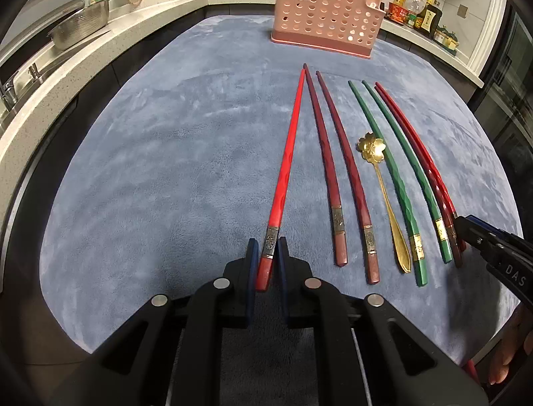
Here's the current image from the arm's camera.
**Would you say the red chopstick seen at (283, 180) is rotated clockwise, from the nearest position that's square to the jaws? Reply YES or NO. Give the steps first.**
Ends: upper (303, 69); lower (259, 291)
Axis, lower to upper (right, down, forward): x=0.20, y=-0.88, z=0.43
Fingers: x=-0.01, y=-0.32, z=0.95
Result: YES

